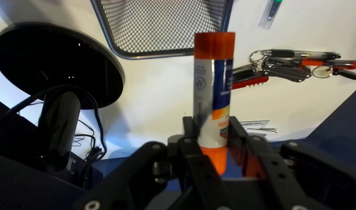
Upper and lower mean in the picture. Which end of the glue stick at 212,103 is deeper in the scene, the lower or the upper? The lower end.
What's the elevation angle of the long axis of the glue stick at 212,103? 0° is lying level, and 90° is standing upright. 40°.
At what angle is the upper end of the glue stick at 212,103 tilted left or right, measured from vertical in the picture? Left by 1°.
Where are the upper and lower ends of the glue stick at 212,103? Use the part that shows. 211,32 and 214,174
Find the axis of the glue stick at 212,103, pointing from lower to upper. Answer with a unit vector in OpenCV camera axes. [-0.07, -0.94, -0.32]
